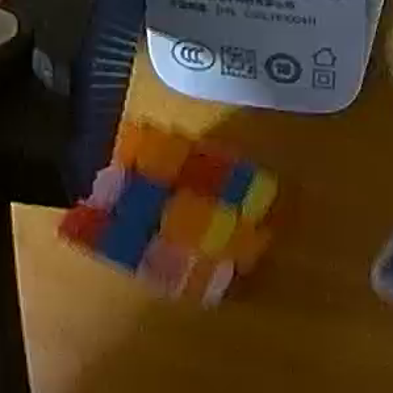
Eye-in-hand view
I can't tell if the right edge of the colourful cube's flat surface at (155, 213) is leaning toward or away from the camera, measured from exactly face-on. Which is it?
toward
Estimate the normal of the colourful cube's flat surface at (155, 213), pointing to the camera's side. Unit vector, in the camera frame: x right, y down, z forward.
(-0.43, -0.14, -0.89)
